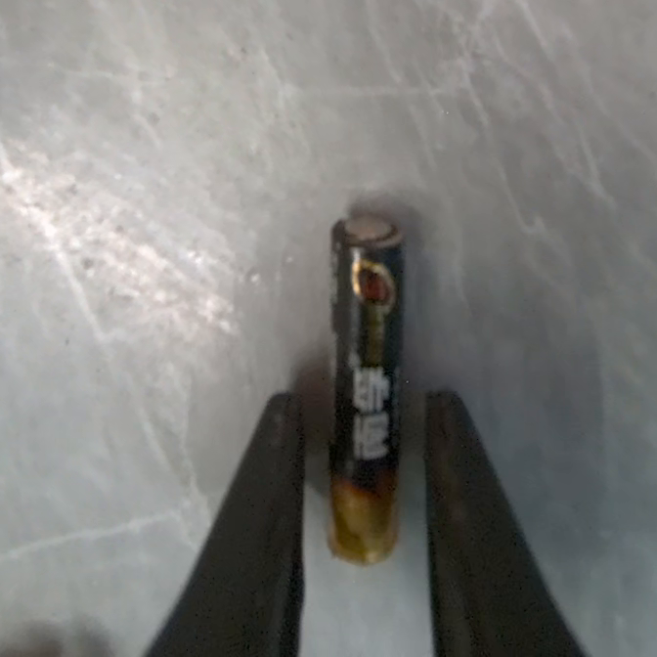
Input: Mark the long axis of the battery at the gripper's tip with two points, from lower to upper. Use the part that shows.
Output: (364, 564) and (369, 215)
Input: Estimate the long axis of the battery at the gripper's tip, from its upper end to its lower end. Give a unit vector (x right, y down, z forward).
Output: x=0.00, y=0.91, z=0.42
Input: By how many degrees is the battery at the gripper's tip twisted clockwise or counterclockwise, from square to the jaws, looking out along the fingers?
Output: CW by 1 deg
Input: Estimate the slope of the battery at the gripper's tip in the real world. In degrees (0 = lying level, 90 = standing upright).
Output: 3 deg
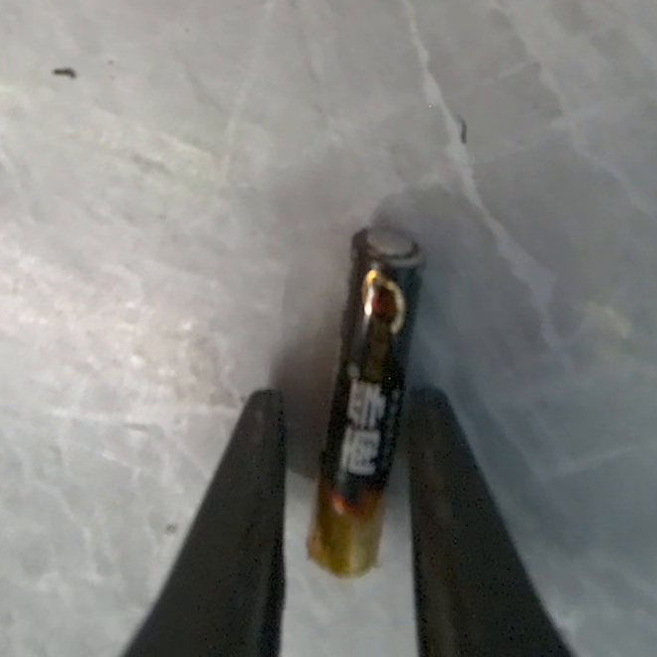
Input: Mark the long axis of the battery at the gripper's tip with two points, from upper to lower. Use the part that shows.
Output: (390, 228) and (341, 576)
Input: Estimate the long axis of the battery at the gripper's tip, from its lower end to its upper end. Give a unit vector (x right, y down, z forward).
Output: x=0.13, y=-0.90, z=-0.42
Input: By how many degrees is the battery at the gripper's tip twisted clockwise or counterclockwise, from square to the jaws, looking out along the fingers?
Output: CW by 9 deg
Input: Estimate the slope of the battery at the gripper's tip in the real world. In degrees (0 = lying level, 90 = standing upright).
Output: 4 deg
